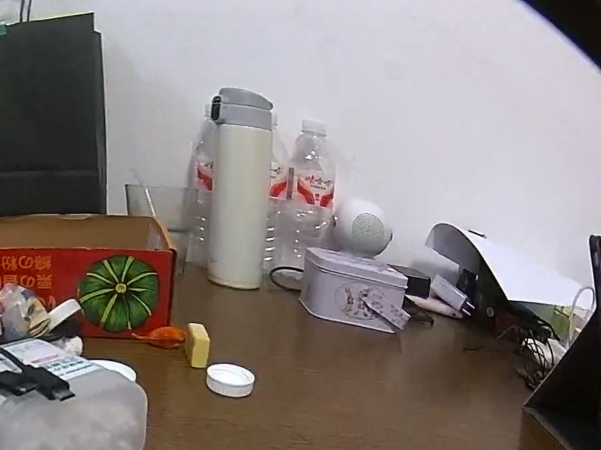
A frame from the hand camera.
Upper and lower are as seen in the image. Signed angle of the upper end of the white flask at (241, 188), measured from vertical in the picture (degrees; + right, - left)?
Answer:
4
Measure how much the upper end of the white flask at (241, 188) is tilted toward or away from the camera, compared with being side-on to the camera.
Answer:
toward the camera by 3°
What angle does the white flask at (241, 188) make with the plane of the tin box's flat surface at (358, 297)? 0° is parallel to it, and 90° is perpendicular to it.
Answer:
4°
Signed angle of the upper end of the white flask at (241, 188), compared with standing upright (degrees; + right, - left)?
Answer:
1
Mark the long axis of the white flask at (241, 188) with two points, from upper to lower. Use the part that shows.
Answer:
(246, 89) and (231, 288)
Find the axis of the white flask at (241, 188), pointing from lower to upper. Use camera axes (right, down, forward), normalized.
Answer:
(0.17, -0.98, -0.10)
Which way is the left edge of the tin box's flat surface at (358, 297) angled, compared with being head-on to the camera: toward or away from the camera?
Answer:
toward the camera
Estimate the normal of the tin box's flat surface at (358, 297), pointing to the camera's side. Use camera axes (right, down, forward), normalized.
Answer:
(0.20, 0.06, -0.98)
